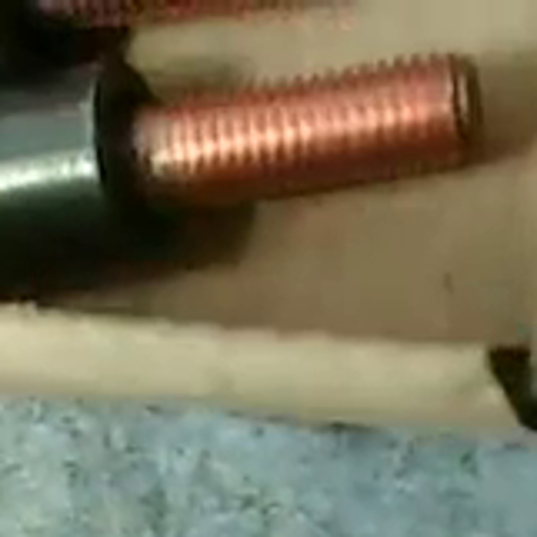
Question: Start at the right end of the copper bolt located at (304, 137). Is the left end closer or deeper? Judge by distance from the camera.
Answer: Deeper.

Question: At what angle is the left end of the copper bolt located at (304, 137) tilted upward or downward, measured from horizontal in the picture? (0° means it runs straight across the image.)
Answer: Down by 9°.

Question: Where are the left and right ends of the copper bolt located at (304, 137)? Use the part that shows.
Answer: (136, 164) and (477, 110)

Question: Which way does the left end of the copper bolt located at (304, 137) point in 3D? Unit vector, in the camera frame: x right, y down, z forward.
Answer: [-0.95, 0.11, 0.28]

